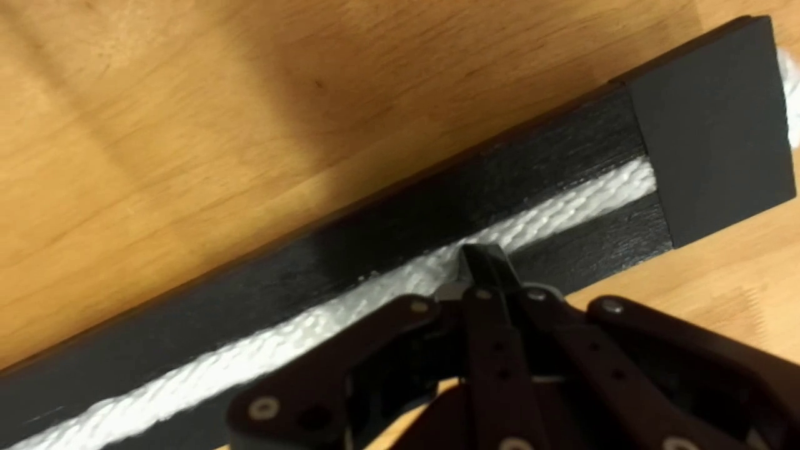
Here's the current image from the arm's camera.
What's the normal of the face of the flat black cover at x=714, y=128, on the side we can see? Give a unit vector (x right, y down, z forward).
x=0.07, y=0.36, z=-0.93

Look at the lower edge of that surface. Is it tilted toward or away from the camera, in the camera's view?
Away from the camera

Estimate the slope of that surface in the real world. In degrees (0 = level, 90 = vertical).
2°

